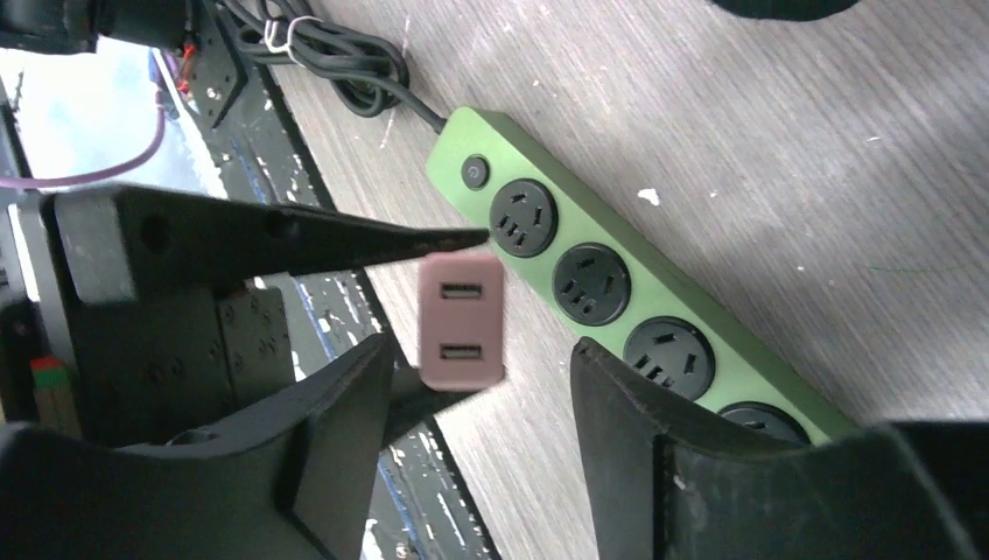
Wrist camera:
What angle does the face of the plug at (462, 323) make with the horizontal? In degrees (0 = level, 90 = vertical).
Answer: 40 deg
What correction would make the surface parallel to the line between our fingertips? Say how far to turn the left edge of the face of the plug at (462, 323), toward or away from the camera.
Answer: Turn it 3 deg away from the camera
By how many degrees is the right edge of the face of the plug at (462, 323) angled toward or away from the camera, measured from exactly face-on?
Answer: 0 deg
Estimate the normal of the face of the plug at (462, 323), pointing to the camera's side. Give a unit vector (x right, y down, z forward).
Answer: x=0.06, y=0.03, z=-1.00
